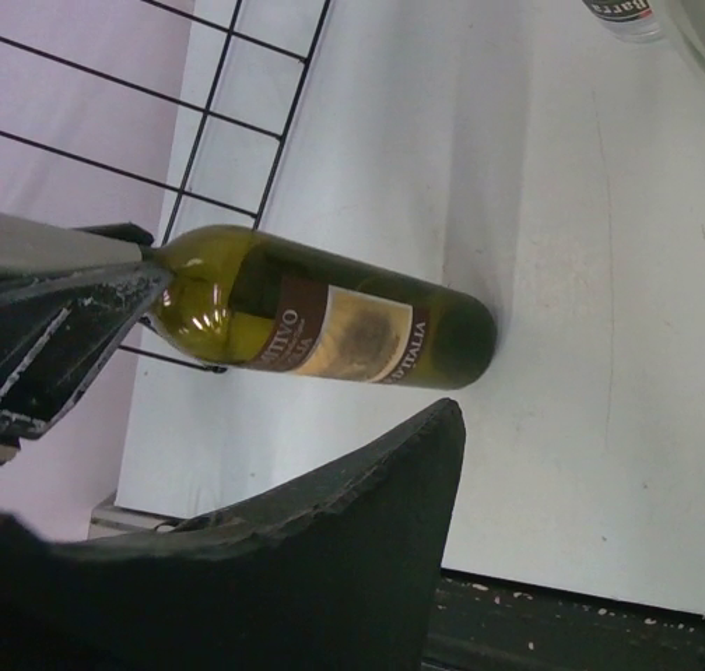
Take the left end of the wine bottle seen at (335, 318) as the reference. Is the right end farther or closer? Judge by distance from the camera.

Farther

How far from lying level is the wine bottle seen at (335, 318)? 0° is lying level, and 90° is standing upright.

86°

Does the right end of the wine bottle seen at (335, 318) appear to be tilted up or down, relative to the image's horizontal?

Down

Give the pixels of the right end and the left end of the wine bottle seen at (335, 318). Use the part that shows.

(493, 351) and (141, 277)

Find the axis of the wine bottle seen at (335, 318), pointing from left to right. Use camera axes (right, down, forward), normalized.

x=0.82, y=0.17, z=0.55

